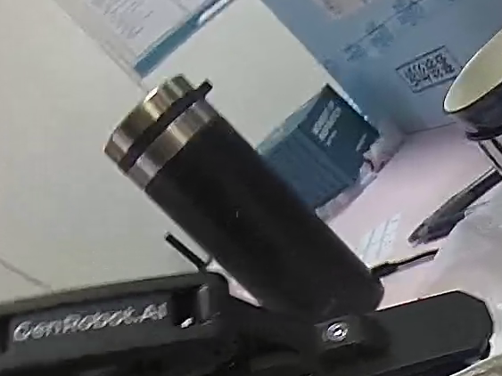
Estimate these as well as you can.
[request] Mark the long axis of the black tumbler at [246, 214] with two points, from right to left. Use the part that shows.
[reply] [358, 324] and [137, 105]
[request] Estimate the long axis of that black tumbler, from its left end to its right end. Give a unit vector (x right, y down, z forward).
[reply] (0.70, 0.71, 0.03)
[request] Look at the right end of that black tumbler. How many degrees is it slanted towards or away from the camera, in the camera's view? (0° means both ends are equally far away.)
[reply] Away by 3°.
